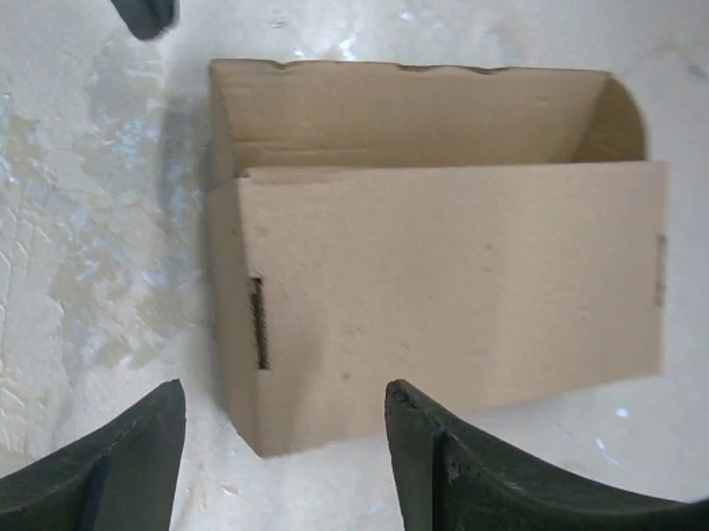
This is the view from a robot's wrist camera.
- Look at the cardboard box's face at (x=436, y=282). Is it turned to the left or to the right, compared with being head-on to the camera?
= Right
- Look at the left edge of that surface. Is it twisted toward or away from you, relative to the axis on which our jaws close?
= Toward
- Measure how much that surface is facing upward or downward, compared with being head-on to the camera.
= Down by 3 degrees
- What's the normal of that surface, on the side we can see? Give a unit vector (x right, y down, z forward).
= [0.43, 0.01, -0.90]
